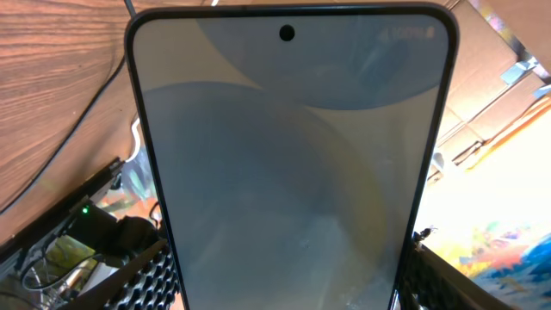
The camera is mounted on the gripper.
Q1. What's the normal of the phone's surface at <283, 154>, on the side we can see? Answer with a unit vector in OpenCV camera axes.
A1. x=-0.03, y=0.39, z=-0.92

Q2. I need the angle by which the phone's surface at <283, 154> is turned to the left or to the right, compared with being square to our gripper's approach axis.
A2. 2° to the left

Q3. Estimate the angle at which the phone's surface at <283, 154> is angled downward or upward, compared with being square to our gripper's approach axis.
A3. 3° upward

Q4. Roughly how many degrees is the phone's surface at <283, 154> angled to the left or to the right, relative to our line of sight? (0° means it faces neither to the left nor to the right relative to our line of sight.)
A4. 0°

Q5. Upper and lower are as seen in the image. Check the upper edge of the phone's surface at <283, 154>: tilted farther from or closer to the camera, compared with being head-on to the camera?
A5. closer to the camera

